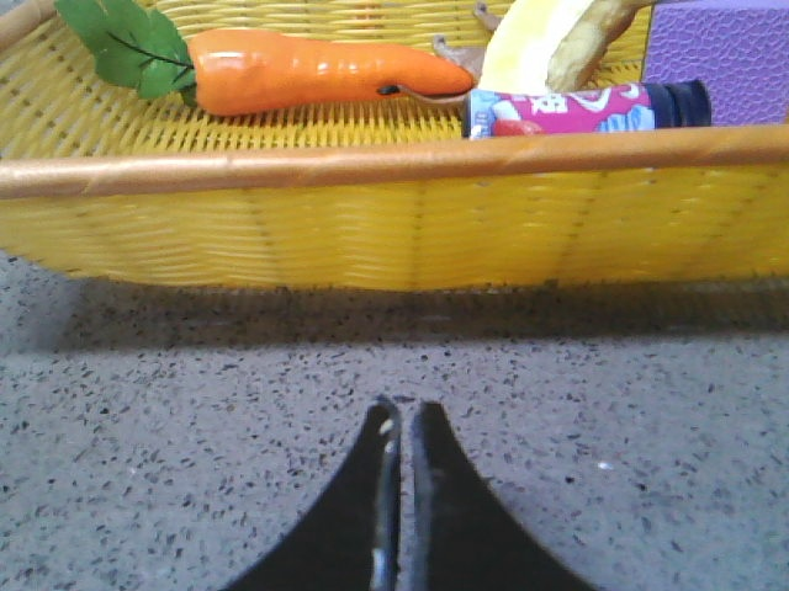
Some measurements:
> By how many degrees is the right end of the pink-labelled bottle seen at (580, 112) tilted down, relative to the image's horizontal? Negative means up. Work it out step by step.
Ends: right (712, 102); left (463, 120)
Result: -4
